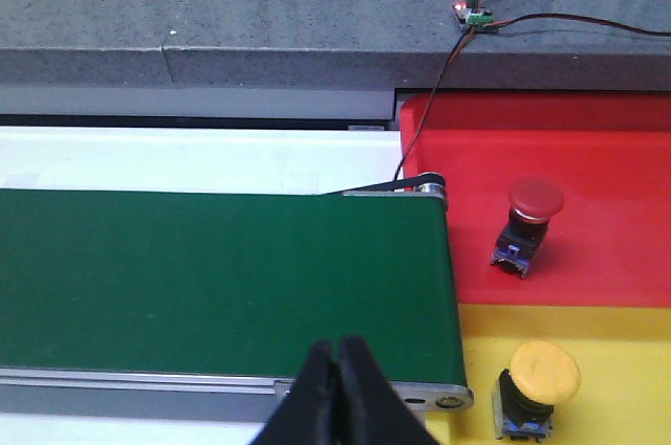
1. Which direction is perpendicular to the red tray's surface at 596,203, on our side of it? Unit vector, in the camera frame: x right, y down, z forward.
(-0.02, -0.67, -0.75)
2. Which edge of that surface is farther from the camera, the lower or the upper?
Upper
